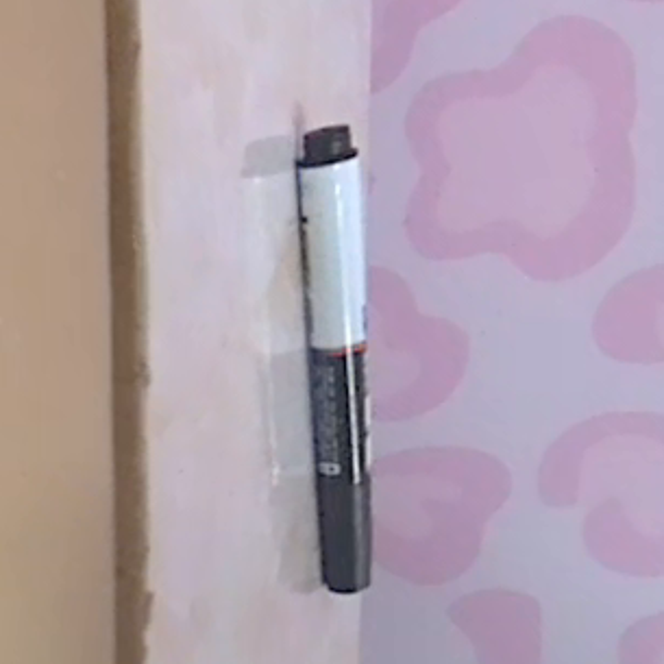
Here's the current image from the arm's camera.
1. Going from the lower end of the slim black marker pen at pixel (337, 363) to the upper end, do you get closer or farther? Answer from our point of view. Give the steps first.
Ends: upper (328, 125); lower (345, 593)
Axis, lower to upper (right, down, forward): [-0.08, -0.96, -0.26]
Result: closer
